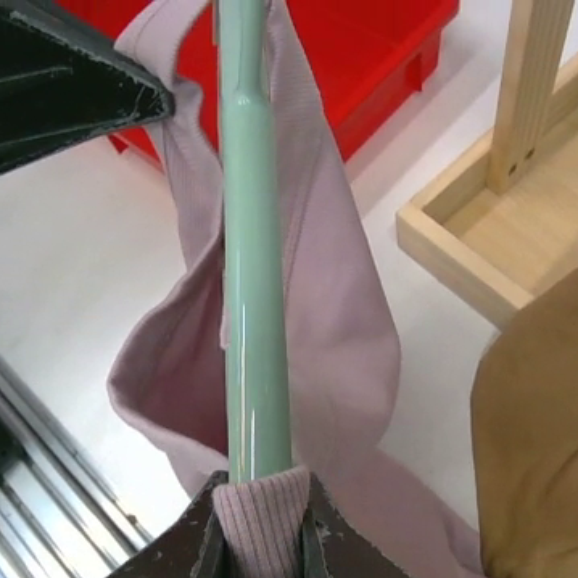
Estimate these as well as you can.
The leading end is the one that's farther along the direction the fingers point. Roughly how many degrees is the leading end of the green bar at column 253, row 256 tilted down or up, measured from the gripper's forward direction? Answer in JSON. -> {"direction": "up", "degrees": 19}
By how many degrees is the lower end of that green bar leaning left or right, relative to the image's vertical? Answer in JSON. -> {"direction": "right", "degrees": 3}
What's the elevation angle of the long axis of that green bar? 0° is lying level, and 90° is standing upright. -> 1 deg
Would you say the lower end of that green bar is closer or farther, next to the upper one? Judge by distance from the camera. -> Closer
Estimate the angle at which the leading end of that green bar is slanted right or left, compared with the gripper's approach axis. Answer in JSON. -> {"direction": "left", "degrees": 4}
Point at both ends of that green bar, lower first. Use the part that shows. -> column 265, row 479 and column 238, row 0
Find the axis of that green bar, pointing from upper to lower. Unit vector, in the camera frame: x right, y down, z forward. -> [0.07, 0.86, -0.50]
